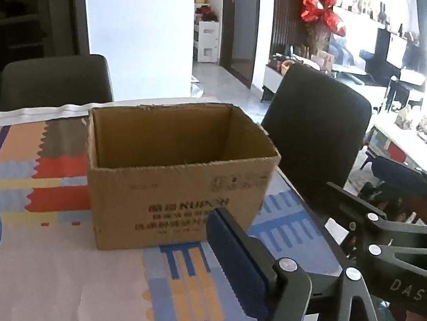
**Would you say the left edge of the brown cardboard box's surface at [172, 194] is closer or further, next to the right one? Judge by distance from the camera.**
closer

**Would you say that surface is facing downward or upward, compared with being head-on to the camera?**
down

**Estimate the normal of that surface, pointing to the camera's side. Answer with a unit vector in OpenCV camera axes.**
(0.32, 0.61, -0.72)

